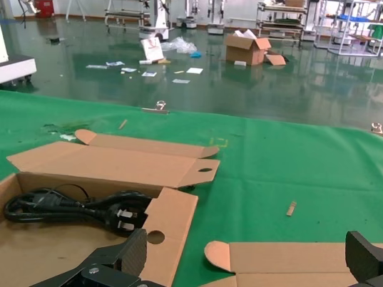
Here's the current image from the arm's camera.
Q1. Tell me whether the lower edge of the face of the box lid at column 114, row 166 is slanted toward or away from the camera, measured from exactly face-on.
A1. Toward the camera.

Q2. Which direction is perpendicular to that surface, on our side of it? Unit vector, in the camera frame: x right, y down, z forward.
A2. (0.09, -0.97, -0.21)

